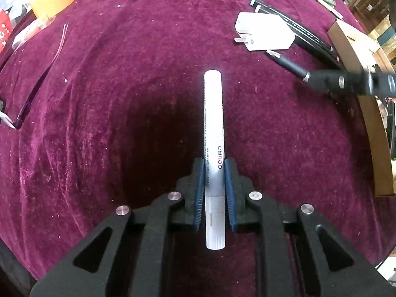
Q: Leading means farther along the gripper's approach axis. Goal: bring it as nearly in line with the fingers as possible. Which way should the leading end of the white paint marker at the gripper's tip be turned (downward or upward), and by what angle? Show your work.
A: Ends: upper <213, 70>; lower <215, 249>
Axis, lower to upper (right, down, forward): x=0.02, y=-0.98, z=0.21
Fingers: x=0.07, y=-0.43, z=0.90
Result: Turn it down by 53°.
